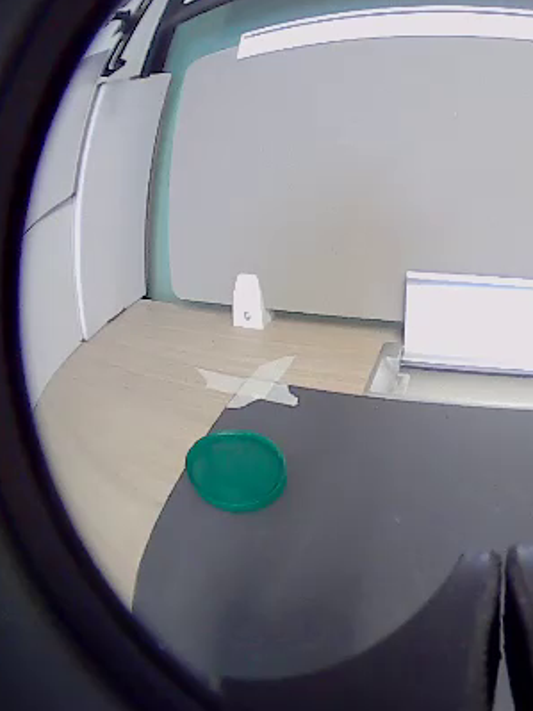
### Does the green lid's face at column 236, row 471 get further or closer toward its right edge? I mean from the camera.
closer

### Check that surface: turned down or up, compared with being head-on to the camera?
up

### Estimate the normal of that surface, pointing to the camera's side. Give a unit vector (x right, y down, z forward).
[-0.11, -0.89, -0.45]

